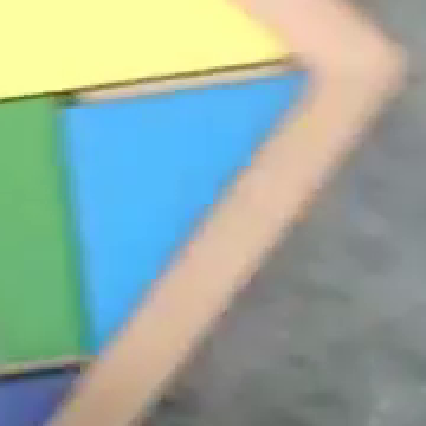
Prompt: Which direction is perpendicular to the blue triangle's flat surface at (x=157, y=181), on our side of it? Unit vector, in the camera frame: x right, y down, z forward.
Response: x=0.25, y=0.01, z=-0.97

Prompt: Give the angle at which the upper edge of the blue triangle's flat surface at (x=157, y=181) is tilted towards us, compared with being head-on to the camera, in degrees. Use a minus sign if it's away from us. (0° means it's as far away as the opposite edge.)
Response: -1

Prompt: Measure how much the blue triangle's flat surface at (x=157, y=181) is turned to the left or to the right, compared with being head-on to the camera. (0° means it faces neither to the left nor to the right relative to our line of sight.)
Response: 12° to the right

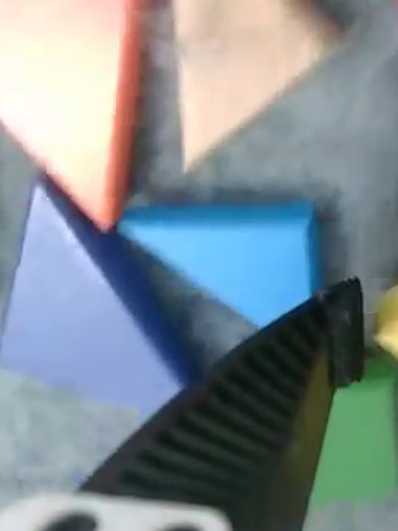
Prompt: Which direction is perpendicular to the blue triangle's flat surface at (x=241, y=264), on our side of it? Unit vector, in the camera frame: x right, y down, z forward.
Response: x=-0.31, y=0.55, z=-0.77

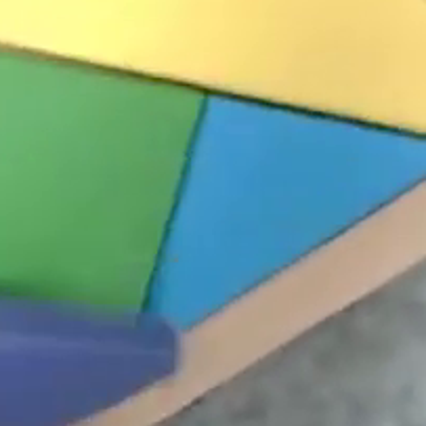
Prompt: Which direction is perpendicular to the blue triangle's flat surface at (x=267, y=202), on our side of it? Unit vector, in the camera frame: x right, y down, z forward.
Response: x=0.51, y=0.24, z=-0.83

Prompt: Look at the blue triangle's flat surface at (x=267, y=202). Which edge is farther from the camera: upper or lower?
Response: The lower edge

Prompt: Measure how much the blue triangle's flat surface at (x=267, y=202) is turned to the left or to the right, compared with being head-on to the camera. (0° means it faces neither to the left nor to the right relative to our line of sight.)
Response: 34° to the right

